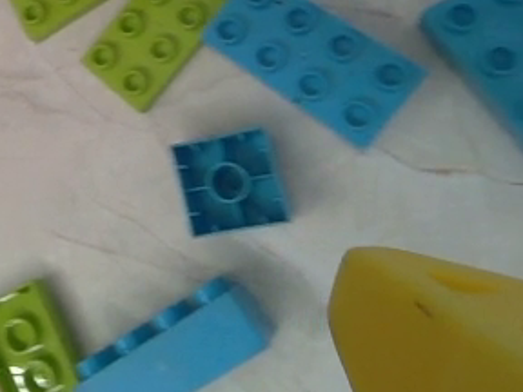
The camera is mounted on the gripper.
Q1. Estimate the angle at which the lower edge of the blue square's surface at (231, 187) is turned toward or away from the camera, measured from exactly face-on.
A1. 3° toward the camera

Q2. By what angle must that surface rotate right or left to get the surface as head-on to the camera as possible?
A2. Turn it 9° right

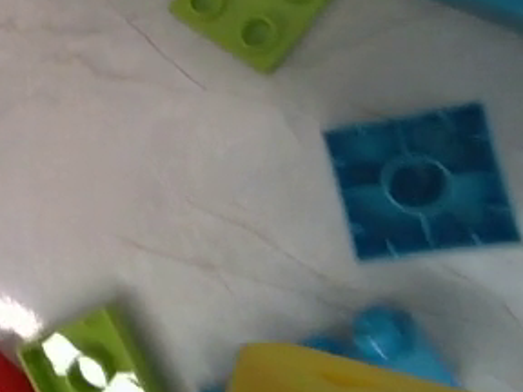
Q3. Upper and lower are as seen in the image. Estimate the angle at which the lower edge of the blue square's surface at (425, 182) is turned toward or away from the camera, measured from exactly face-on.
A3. 5° away from the camera

